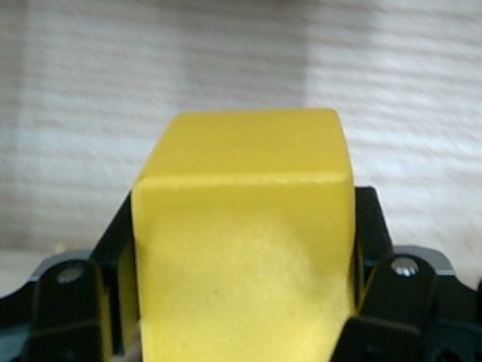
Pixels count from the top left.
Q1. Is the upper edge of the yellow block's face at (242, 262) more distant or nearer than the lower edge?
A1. Nearer

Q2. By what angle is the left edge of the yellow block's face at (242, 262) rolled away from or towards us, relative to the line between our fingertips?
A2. 0°

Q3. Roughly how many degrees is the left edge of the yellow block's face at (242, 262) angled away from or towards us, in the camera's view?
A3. 4° away

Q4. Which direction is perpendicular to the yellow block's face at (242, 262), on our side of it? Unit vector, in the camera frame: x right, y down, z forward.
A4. [-0.07, 0.38, -0.92]

